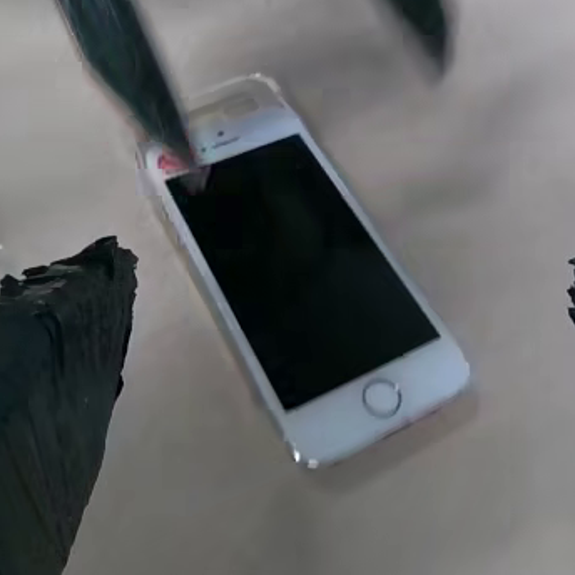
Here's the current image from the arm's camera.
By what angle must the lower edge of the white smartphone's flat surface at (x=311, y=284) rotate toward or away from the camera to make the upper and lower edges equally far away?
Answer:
Turn it away from the camera by 26 deg
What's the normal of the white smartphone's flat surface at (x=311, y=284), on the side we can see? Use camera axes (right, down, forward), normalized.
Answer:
[0.02, -0.44, -0.90]
